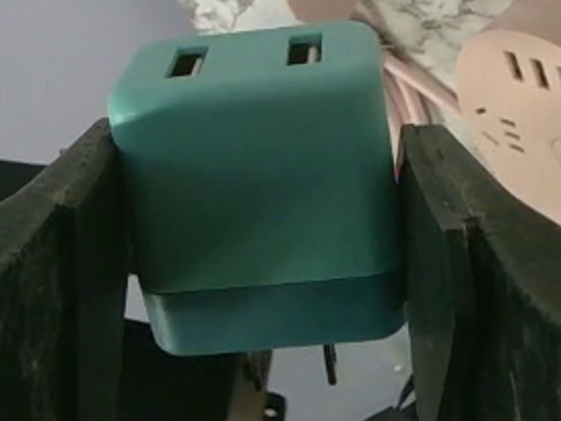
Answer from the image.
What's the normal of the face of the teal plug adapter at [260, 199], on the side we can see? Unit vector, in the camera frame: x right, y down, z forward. [-0.03, 0.44, -0.90]
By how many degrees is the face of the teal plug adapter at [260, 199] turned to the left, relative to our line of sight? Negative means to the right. 3
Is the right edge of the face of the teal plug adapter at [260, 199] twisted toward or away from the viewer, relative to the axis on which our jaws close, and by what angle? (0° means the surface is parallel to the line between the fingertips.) 1 degree toward
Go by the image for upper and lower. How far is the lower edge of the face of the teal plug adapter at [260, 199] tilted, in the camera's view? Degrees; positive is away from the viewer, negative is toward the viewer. 25
